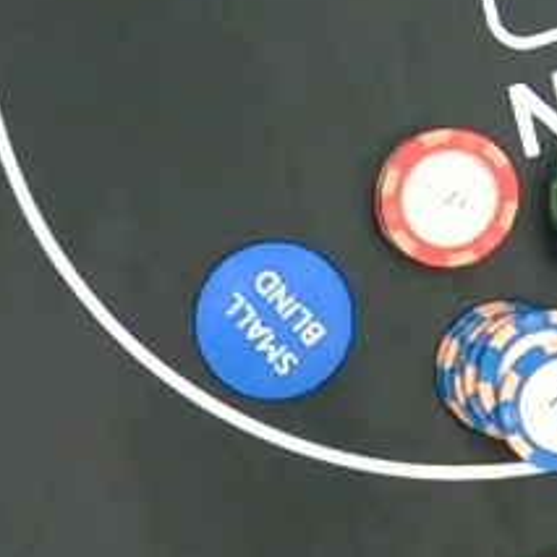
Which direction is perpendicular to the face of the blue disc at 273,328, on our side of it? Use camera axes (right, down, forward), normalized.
(0.04, -0.02, -1.00)

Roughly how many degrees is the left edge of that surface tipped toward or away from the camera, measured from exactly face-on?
toward by 2°

